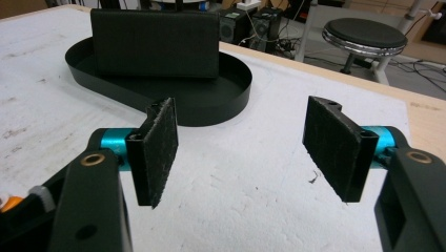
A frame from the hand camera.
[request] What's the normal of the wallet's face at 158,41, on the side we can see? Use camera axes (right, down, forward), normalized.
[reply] (0.00, 0.25, -0.97)
